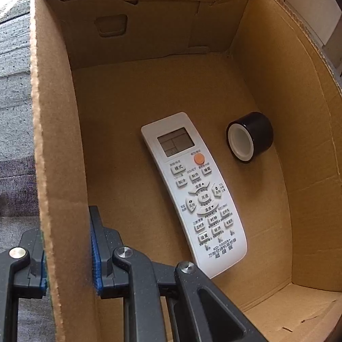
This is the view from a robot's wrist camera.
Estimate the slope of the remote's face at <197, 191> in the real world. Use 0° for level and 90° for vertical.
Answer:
6 deg
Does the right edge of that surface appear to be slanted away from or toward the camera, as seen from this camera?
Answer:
away
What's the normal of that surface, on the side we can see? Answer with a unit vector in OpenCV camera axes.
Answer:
x=0.21, y=-0.32, z=-0.93
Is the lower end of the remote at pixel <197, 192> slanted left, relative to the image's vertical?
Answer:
no
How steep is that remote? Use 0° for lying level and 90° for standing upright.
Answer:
4 deg
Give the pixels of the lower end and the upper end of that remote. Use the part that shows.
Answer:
<222, 273> and <161, 115>
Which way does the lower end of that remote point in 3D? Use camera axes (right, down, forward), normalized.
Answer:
x=0.40, y=0.89, z=-0.21
